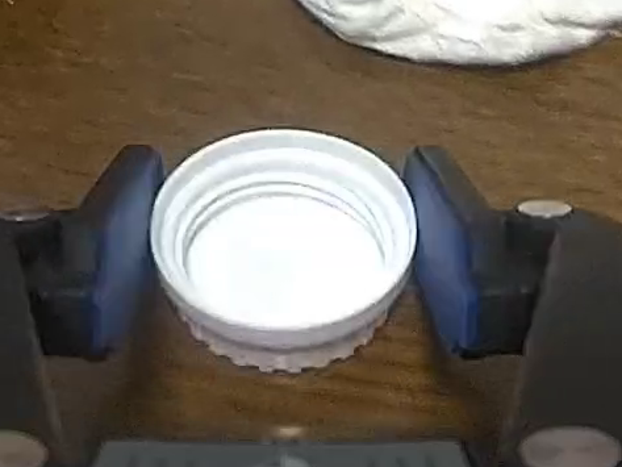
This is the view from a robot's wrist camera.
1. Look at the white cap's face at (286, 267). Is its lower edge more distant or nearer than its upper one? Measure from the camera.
nearer
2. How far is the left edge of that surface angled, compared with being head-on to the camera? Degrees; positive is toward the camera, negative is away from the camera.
0
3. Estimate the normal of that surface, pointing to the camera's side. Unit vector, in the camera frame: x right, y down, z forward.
x=0.03, y=-0.42, z=-0.91
